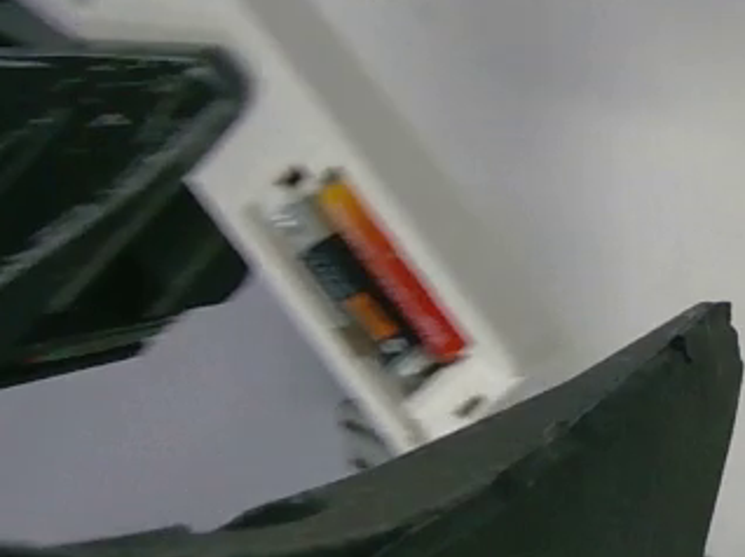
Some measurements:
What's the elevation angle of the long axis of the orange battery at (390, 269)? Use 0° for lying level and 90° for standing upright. 6°
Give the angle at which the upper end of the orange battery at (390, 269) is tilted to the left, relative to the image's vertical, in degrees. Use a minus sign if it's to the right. 37
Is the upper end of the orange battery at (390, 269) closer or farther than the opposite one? Farther
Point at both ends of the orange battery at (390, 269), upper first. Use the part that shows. (319, 176) and (457, 358)
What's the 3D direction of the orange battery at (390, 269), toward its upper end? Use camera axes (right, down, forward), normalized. x=-0.53, y=-0.81, z=0.26
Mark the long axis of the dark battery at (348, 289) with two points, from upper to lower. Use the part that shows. (272, 191) and (420, 381)
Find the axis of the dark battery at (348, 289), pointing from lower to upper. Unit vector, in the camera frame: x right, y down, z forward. x=-0.54, y=-0.79, z=0.29
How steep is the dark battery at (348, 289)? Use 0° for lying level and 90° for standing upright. 6°
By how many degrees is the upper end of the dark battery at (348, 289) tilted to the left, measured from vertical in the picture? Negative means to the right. 38
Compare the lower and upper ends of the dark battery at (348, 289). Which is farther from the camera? Upper
